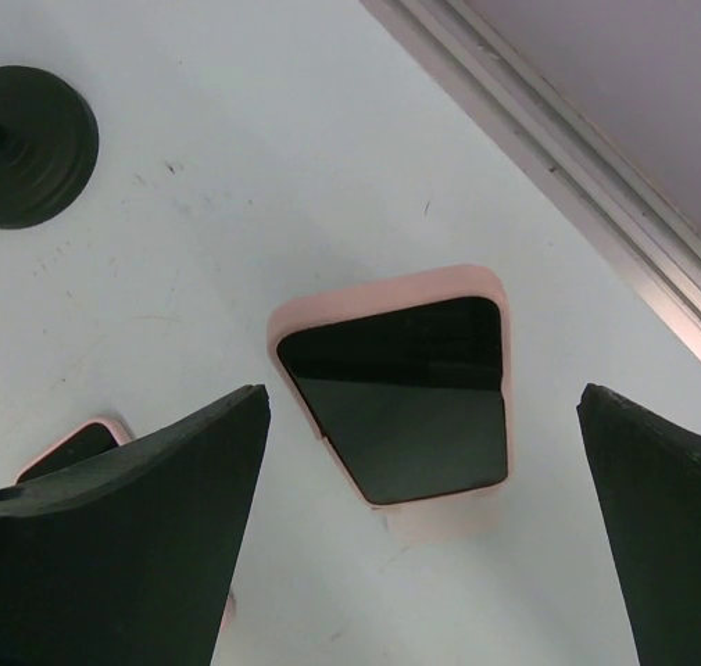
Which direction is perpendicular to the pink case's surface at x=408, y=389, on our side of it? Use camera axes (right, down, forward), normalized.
(0.03, 0.77, -0.63)
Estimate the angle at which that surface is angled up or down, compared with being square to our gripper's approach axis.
1 degree down
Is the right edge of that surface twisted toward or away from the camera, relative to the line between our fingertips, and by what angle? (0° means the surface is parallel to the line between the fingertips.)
7 degrees away
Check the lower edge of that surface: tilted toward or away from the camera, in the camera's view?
away
